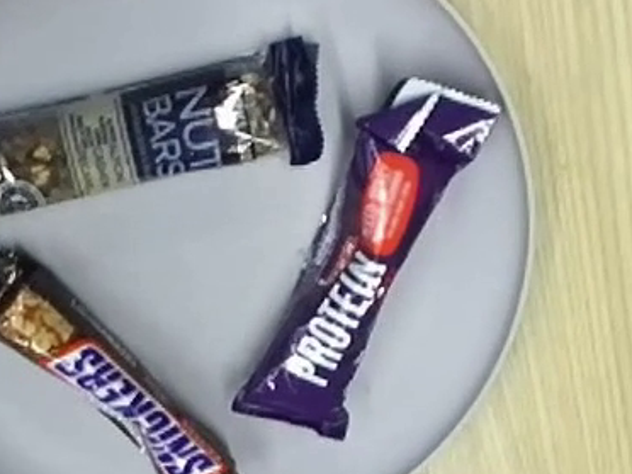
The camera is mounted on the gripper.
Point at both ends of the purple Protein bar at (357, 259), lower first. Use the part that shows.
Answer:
(275, 430) and (443, 79)
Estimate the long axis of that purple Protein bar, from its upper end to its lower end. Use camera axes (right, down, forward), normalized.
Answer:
(-0.40, 0.89, 0.23)
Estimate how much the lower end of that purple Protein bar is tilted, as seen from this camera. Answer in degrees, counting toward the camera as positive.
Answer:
-14
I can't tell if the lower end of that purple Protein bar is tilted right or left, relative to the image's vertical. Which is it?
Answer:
Left
